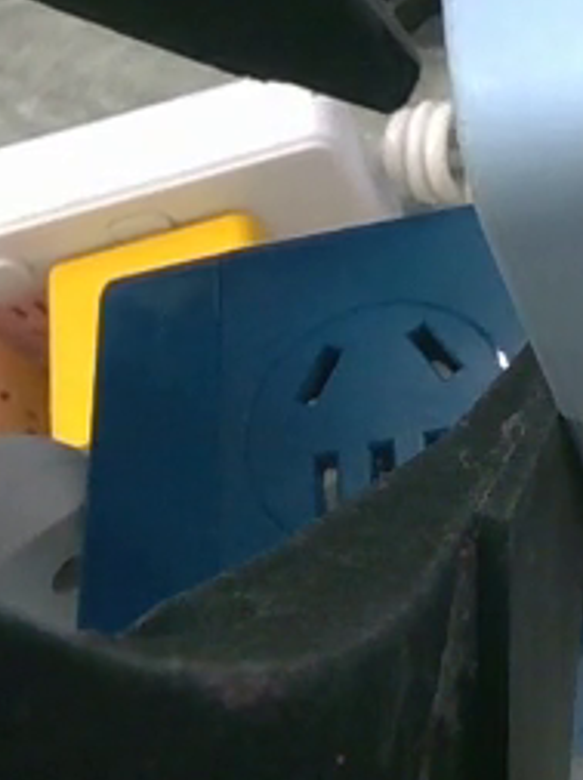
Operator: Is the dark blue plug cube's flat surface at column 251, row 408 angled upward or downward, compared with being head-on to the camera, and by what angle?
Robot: Up by 26°
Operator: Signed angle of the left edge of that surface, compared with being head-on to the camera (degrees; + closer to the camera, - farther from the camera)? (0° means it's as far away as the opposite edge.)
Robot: -22
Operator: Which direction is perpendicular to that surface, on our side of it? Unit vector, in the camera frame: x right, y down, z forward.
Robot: (-0.32, -0.42, -0.85)
